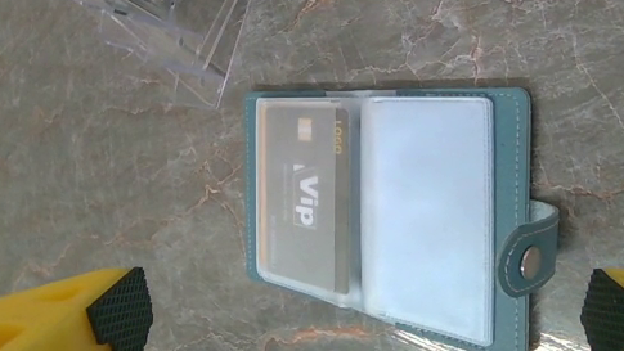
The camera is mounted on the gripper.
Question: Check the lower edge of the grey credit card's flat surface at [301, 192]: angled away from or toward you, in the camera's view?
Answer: Away from me

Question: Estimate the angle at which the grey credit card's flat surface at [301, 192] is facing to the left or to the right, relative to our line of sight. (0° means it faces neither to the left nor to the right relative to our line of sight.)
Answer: 44 degrees to the left

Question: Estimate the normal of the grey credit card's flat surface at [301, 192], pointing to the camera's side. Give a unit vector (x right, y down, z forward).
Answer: [-0.67, 0.11, -0.73]

